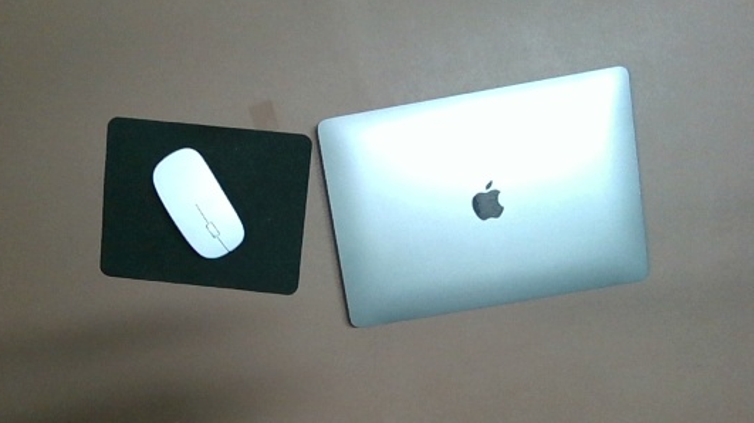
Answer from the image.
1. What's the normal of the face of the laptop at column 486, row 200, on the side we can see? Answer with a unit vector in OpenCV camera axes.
x=0.10, y=0.02, z=-0.99
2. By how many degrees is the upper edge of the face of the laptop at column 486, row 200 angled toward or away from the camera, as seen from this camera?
1 deg toward.
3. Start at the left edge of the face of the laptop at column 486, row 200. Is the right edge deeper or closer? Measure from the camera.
Deeper.
